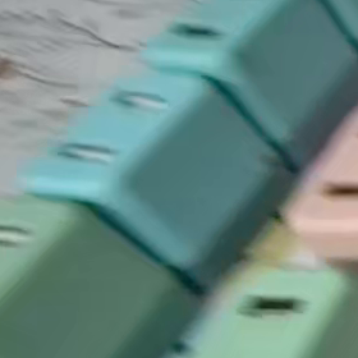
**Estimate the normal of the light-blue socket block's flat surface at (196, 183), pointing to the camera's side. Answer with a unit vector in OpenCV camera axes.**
x=0.65, y=0.06, z=-0.76

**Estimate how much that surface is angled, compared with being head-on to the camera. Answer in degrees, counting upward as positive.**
-5

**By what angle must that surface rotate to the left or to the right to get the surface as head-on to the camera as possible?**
turn it 41° to the left

